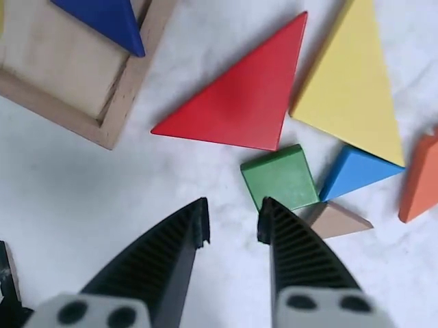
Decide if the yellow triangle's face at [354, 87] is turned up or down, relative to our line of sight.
down
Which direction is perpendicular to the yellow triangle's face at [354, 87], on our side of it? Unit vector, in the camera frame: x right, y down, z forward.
(-0.02, 0.38, -0.92)
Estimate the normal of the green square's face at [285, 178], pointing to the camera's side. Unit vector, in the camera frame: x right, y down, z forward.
(-0.03, 0.39, -0.92)
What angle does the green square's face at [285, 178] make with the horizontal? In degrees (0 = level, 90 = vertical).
1°
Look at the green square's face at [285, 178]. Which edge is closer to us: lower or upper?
upper
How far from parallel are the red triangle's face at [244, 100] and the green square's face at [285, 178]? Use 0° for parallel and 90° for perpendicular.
1°
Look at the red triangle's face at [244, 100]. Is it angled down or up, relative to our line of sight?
down
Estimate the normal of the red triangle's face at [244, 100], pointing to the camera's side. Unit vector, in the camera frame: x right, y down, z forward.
(-0.04, 0.41, -0.91)
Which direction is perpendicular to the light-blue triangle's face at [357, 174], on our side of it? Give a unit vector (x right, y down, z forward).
(-0.04, 0.42, -0.91)
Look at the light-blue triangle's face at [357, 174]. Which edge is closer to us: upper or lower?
upper
